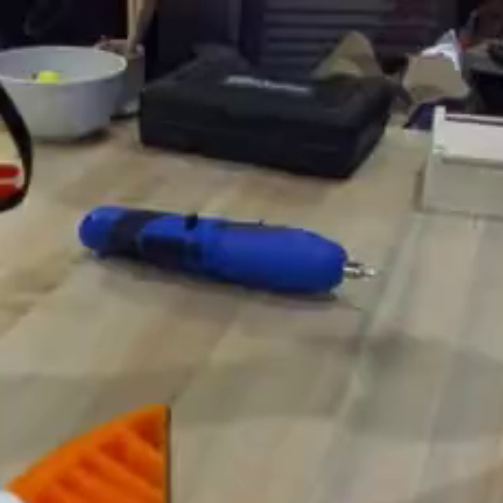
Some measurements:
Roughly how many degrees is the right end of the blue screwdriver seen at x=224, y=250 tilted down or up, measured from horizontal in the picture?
down by 9 deg
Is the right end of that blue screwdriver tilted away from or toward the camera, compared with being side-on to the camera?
toward
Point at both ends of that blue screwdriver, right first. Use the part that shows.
x=372, y=275 and x=80, y=227
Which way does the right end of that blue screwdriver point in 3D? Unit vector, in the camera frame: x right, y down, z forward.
x=0.95, y=0.16, z=-0.26
